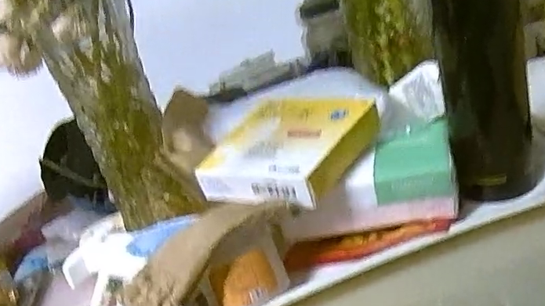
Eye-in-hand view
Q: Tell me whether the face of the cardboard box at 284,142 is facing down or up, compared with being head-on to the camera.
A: up
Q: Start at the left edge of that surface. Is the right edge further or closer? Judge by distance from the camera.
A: closer
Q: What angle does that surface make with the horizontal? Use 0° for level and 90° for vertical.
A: 10 degrees
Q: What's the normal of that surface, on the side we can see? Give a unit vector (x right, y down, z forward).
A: (-0.34, -0.80, -0.50)
